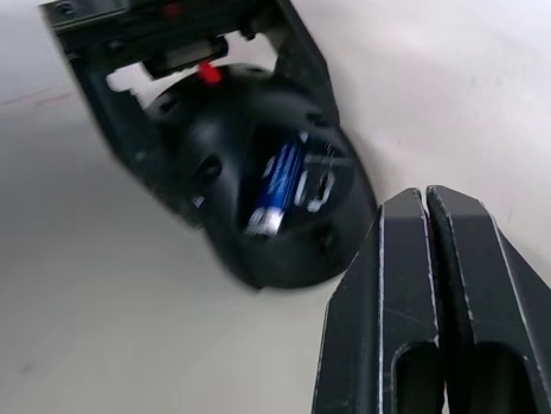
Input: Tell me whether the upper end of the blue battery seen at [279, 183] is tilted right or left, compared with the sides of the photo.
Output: Right
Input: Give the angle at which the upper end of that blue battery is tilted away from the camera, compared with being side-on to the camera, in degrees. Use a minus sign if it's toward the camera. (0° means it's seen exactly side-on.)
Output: 25
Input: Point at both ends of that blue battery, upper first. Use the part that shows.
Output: [299, 131] and [260, 236]
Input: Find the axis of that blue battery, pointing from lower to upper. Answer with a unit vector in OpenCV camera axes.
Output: x=0.31, y=-0.88, z=0.37
